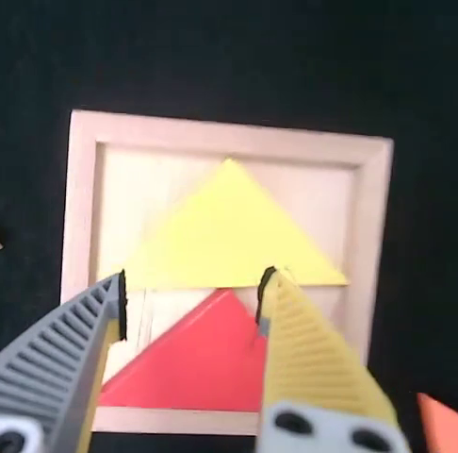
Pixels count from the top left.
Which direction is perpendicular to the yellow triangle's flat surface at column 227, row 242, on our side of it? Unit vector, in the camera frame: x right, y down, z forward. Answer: x=0.23, y=0.09, z=-0.97
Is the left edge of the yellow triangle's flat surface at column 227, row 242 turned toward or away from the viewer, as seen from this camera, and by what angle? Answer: Toward the viewer by 13°.
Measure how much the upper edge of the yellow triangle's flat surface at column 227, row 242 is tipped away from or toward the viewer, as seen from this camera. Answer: Toward the viewer by 8°.
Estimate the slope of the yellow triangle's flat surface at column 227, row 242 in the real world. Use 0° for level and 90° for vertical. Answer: 3°.
